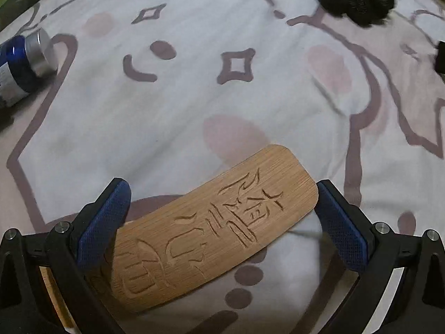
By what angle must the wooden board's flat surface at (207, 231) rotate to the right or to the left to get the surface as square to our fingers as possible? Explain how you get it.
Normal (right, down, forward): (0.05, -0.29, -0.96)
Fingers: (0.00, -0.46, 0.89)
Result: turn it 4 degrees left
